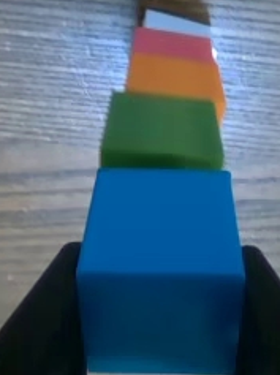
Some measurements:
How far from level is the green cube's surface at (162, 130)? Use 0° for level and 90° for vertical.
86 degrees
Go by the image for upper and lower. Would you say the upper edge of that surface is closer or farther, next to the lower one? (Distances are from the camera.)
farther
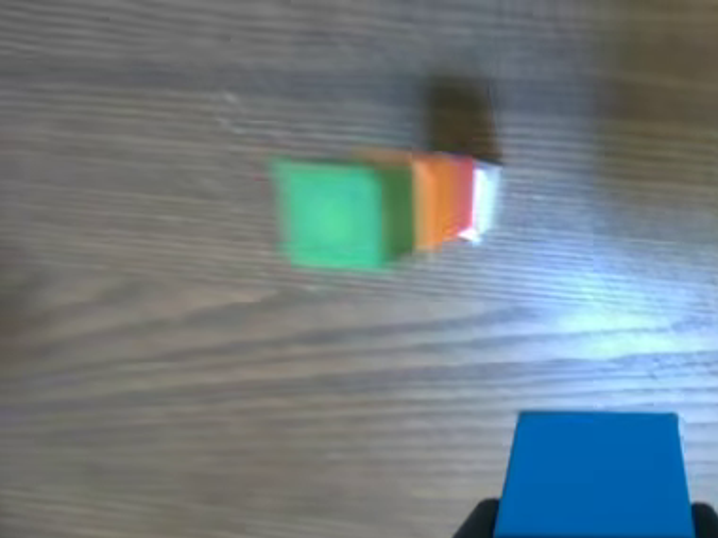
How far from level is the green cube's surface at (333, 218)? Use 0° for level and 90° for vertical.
4 degrees
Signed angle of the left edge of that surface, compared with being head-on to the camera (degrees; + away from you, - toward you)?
25
